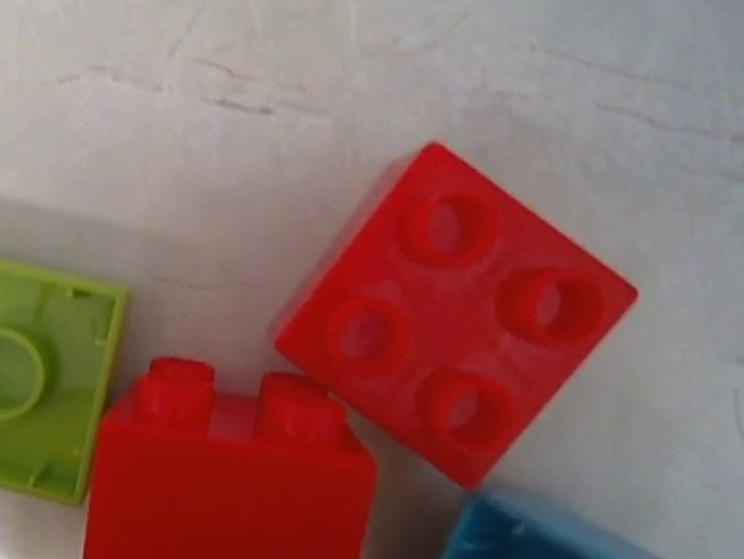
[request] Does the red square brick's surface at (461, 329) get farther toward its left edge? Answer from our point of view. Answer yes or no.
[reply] no
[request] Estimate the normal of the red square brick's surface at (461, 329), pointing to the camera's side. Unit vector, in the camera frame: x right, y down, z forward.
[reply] [0.21, 0.04, -0.98]
